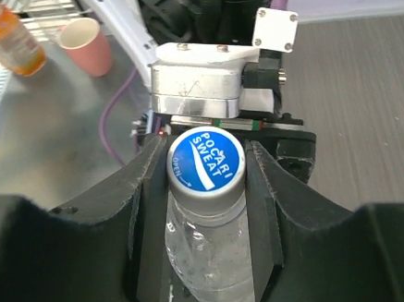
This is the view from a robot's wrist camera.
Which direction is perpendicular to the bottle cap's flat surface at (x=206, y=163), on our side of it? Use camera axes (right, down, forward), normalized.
[-0.05, -0.43, -0.90]

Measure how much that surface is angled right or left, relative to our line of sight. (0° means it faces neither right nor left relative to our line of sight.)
Left by 3 degrees

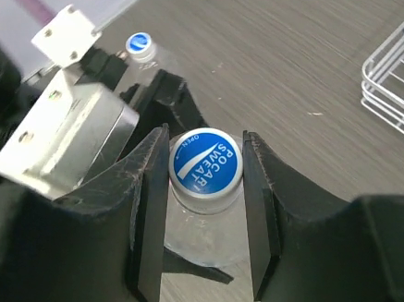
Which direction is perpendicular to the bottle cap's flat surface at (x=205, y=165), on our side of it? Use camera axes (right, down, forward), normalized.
[-0.04, -0.25, -0.97]

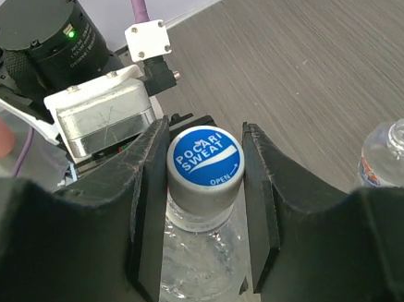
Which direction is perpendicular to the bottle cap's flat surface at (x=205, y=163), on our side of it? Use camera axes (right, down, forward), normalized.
[0.08, -0.56, -0.82]

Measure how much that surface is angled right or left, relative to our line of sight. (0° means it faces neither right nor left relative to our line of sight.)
Right by 6 degrees

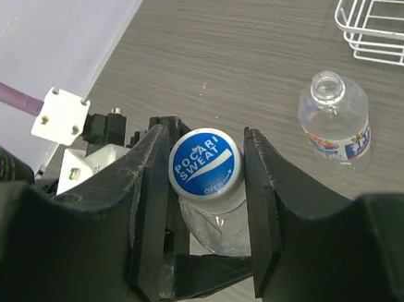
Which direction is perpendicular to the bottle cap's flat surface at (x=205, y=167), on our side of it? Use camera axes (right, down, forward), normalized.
[-0.22, -0.25, -0.94]

